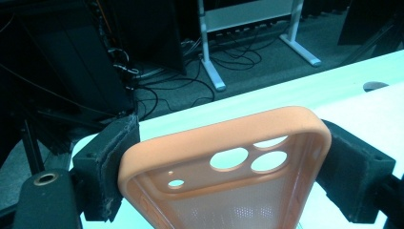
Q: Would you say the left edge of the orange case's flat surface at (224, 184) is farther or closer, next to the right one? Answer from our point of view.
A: Closer.
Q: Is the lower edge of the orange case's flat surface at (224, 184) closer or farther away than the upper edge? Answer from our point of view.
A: Farther away.
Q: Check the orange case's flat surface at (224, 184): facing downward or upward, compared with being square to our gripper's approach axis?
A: Down.
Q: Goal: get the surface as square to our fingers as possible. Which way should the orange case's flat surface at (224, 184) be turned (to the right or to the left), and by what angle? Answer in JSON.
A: {"turn": "left", "degrees": 5}
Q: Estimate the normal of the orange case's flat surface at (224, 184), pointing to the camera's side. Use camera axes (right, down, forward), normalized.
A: [0.09, 0.64, -0.76]
